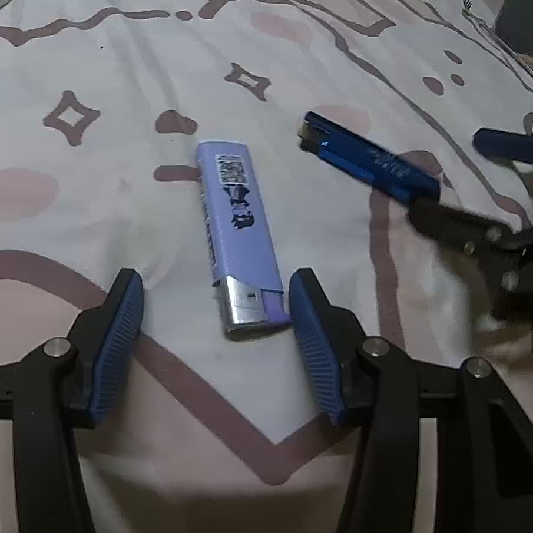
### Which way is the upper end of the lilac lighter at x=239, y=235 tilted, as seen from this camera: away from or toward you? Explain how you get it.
Ends: upper x=219, y=138; lower x=258, y=332
Axis, lower to upper (right, down, forward): [-0.21, -0.93, 0.30]
Result: away

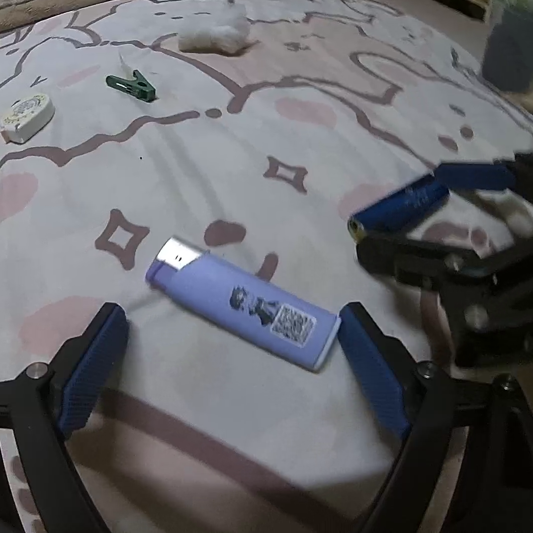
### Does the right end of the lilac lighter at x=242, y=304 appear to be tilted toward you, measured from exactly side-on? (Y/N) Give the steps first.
Ends: right x=330, y=348; left x=155, y=256
Axis, left to right (right, down, forward): [0.89, 0.44, -0.13]
Result: Y

